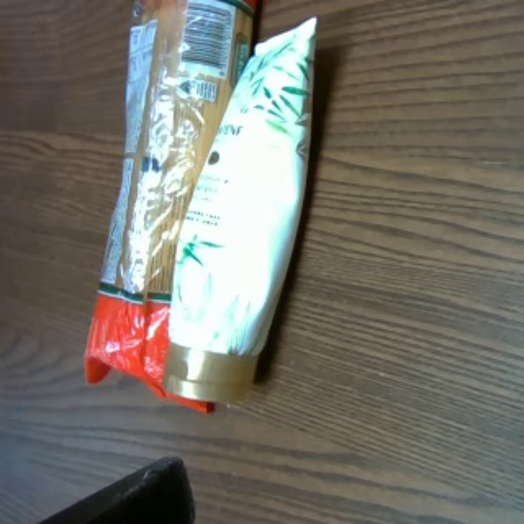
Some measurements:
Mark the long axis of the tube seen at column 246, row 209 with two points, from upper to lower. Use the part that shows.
column 296, row 11 and column 199, row 400
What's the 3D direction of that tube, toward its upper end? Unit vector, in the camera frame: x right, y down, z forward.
[0.24, -0.97, -0.03]
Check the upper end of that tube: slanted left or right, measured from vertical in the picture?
right
